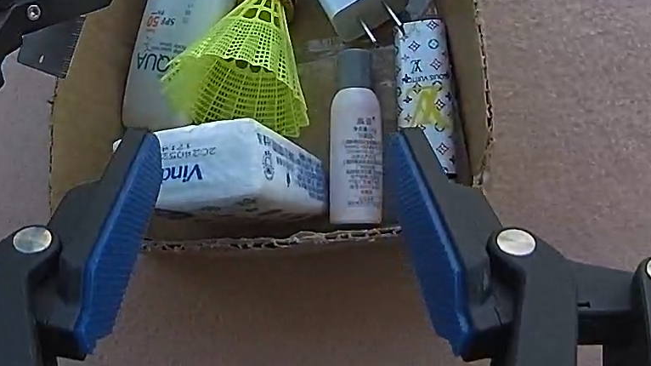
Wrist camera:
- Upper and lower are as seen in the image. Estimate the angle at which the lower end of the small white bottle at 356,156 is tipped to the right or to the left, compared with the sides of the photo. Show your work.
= Ends: lower 355,226; upper 356,86
Result: 0 degrees
